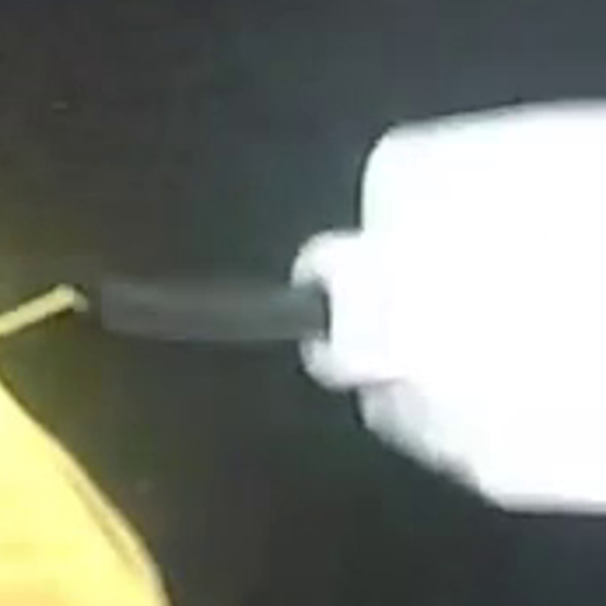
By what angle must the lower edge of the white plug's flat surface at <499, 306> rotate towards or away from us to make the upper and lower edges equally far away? turn it 5 degrees towards us
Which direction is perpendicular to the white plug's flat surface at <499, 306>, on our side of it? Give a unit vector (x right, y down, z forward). x=0.00, y=0.08, z=-1.00
